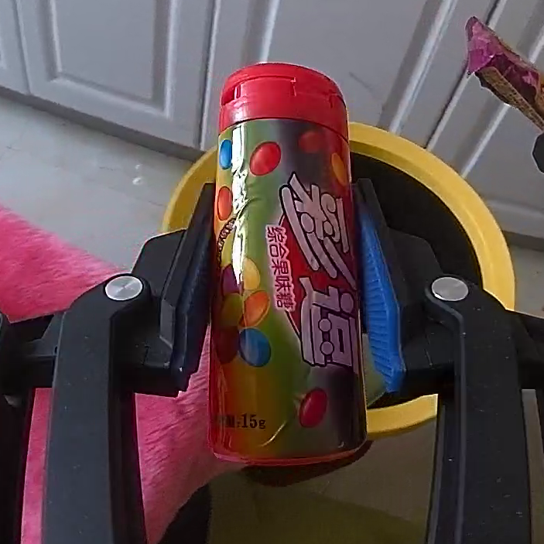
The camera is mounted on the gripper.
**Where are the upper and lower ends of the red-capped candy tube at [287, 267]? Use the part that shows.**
[288, 63] and [285, 467]

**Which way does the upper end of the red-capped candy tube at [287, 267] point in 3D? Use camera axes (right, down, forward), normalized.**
x=0.02, y=-0.98, z=0.19

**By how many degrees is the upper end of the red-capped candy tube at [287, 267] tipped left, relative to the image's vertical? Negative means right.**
0

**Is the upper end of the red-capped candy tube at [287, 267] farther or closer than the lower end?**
farther

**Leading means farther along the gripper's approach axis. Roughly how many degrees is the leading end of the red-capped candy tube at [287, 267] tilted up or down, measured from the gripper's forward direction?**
up by 42°

